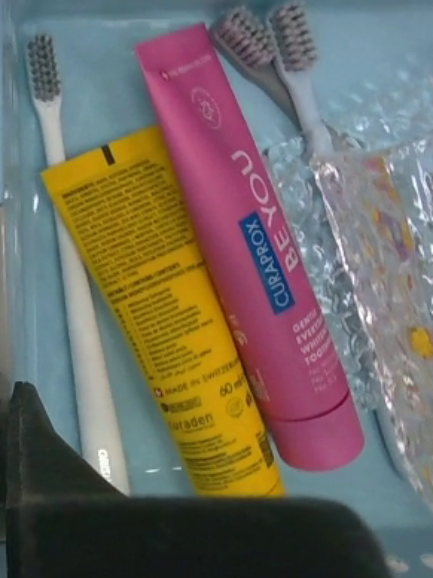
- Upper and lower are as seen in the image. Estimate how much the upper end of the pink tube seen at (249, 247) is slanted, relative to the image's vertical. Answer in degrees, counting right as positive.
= -21
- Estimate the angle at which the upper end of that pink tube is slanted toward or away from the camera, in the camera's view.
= 12° toward
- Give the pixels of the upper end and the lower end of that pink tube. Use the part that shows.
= (166, 31) and (332, 468)
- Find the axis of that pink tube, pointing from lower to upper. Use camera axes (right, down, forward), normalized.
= x=-0.35, y=-0.91, z=-0.23
